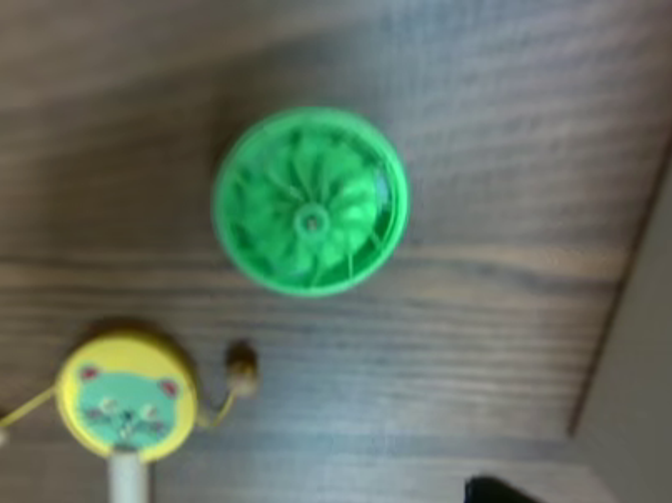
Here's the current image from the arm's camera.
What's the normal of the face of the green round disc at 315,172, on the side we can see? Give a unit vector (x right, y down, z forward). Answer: x=0.06, y=0.33, z=-0.94
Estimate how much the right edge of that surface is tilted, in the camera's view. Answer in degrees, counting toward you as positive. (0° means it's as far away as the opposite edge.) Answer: -1
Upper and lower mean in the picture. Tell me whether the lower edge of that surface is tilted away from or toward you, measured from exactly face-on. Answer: Away from me.
